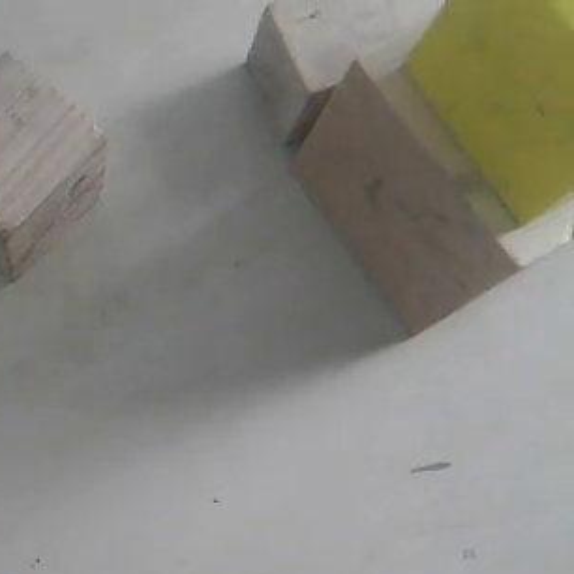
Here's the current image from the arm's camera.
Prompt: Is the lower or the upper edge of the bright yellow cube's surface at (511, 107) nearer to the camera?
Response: The upper edge

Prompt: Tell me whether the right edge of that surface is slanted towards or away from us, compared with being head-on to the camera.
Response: Towards us

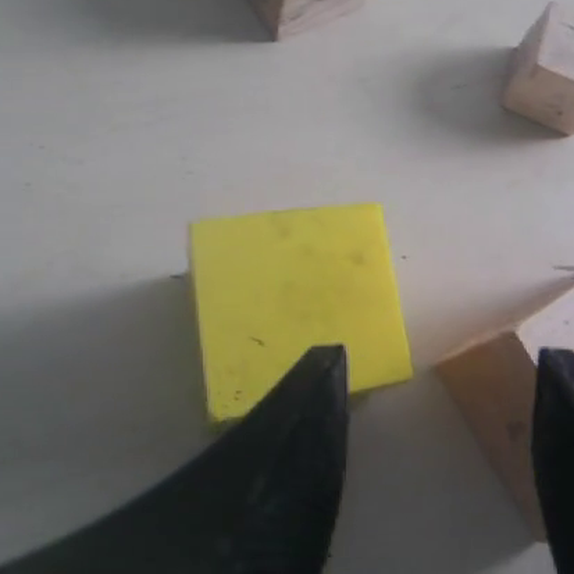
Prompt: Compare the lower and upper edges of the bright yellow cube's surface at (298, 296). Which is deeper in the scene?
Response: The upper edge

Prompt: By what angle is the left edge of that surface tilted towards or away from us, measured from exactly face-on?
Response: Towards us by 7 degrees

